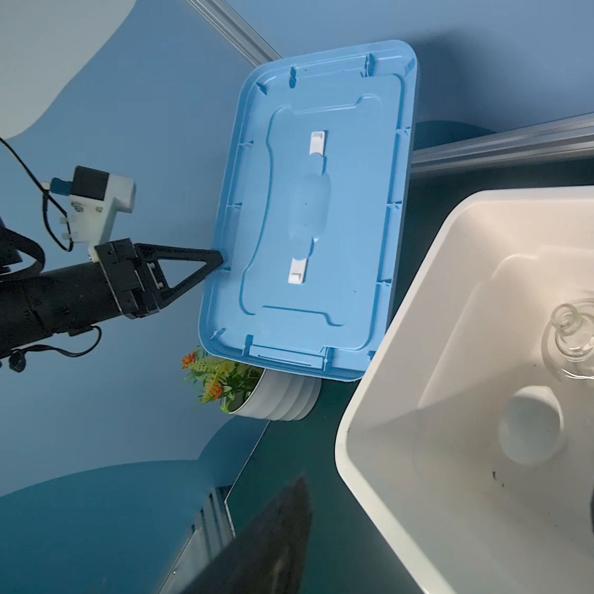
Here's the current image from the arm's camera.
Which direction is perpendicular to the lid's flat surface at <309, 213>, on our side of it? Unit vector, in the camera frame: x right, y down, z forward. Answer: x=-0.68, y=-0.14, z=-0.72
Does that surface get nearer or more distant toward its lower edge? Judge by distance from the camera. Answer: nearer
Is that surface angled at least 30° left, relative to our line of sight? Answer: yep
